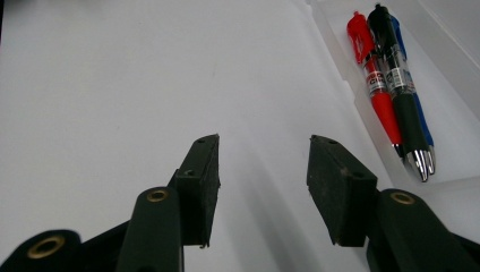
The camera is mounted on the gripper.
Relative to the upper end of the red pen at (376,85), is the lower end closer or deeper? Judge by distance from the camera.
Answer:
closer
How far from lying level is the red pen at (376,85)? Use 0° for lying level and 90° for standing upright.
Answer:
2°
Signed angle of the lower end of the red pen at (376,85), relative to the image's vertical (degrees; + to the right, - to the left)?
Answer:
19
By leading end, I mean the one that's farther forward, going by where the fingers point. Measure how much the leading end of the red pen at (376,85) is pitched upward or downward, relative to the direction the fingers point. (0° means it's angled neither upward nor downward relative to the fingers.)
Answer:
40° up
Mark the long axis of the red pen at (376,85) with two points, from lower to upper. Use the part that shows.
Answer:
(401,157) and (352,13)
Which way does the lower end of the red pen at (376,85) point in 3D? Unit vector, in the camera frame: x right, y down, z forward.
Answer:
[-0.04, 0.85, -0.53]
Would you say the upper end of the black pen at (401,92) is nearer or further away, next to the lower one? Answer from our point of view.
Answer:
further away
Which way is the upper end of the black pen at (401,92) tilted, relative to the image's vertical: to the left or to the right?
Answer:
left
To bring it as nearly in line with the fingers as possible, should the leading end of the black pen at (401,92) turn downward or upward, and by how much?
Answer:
turn it 43° down
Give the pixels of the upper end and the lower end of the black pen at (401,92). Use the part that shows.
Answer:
(377,3) and (425,180)
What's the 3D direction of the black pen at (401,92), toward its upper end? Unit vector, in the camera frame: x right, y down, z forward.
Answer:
[0.11, -0.87, 0.48]
